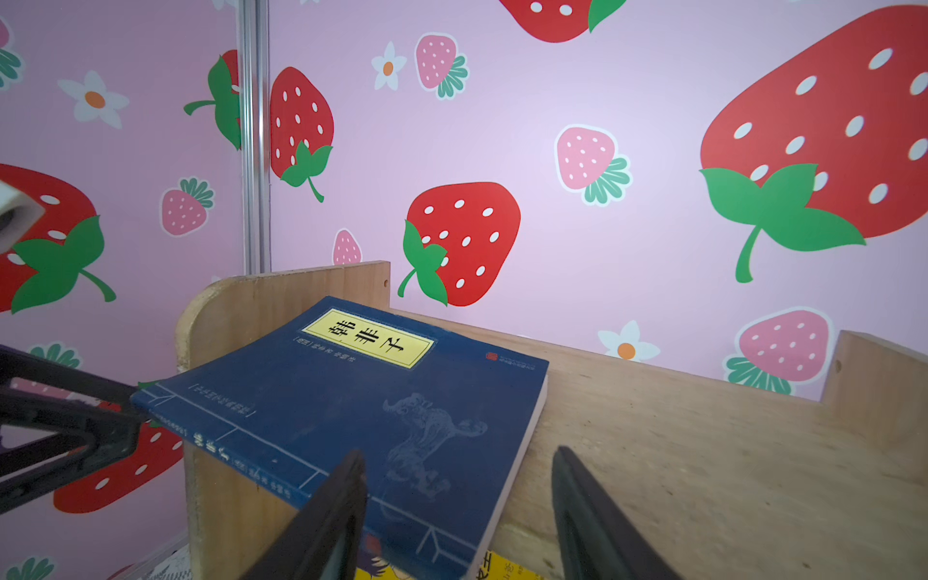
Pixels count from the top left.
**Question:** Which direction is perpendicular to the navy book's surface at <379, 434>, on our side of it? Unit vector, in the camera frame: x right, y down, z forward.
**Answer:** (0.04, -0.94, -0.34)

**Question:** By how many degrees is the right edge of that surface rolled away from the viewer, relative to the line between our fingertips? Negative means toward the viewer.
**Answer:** 2

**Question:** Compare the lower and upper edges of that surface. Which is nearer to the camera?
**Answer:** the lower edge

